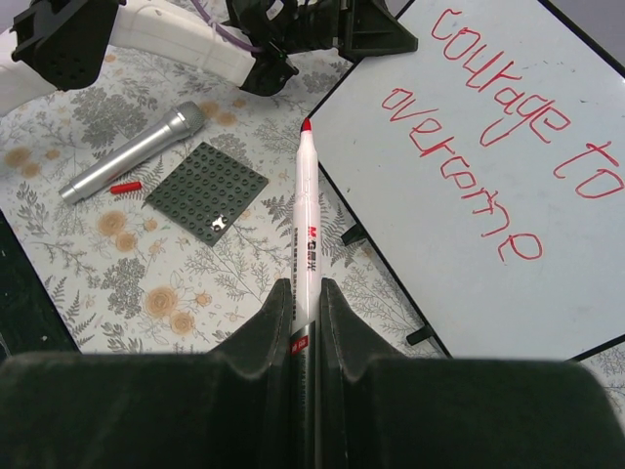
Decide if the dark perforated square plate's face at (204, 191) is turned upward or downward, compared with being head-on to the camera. Upward.
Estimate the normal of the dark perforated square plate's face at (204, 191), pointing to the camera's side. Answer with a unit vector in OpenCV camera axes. x=-0.03, y=-0.46, z=-0.89
